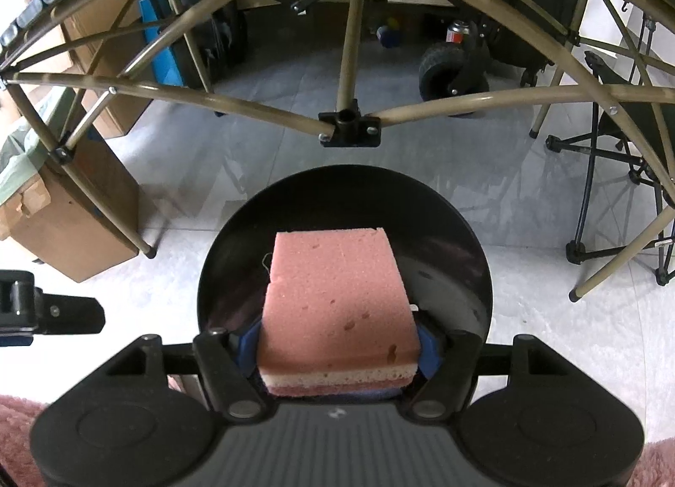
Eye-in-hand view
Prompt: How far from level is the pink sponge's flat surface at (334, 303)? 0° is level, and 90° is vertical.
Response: 30°.

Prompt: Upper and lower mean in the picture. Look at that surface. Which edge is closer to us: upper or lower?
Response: Lower.

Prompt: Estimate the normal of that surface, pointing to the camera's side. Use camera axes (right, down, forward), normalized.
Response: x=-0.01, y=-0.85, z=-0.53

